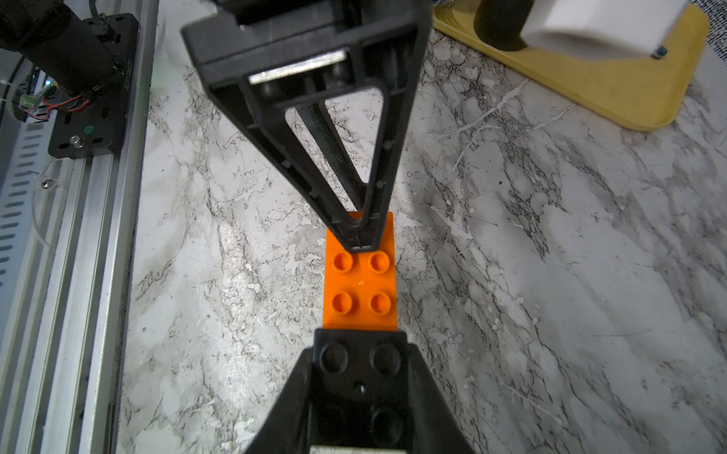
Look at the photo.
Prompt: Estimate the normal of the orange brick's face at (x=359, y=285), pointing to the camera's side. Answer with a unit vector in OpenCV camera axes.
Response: (-0.02, -0.28, -0.96)

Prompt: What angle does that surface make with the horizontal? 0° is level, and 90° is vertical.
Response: 3°

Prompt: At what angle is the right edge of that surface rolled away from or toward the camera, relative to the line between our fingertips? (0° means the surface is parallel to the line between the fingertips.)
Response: toward by 3°

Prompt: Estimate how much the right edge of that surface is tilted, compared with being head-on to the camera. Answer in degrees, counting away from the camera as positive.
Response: -2

